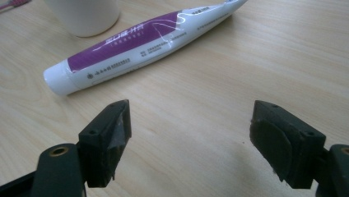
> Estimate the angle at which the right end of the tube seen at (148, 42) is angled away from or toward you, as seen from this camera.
away from me by 5 degrees
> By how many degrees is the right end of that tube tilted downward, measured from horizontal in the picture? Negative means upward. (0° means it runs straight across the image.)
-23
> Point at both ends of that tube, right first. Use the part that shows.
(247, 0) and (48, 85)
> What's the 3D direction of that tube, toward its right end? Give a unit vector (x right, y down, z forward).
(0.91, -0.42, 0.08)
